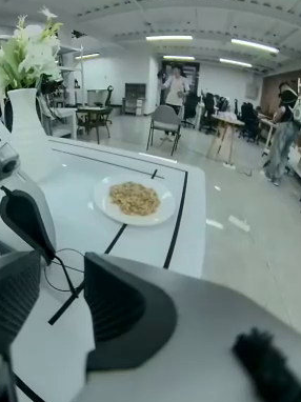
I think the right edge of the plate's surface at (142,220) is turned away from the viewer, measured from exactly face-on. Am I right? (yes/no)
Yes.
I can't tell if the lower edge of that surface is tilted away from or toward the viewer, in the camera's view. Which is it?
Toward the viewer.
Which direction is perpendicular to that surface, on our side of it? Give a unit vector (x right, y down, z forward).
[0.20, -0.77, -0.60]
